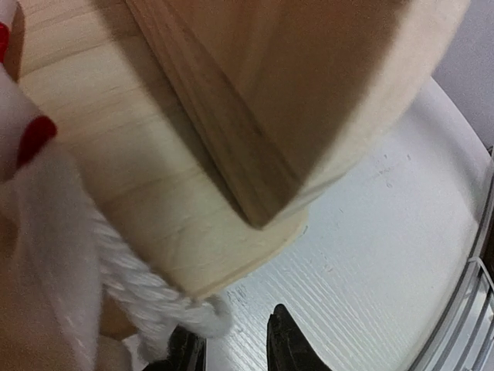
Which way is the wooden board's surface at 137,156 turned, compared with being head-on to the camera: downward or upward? up
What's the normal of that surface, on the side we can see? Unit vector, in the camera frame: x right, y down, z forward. (0.21, -0.37, -0.90)
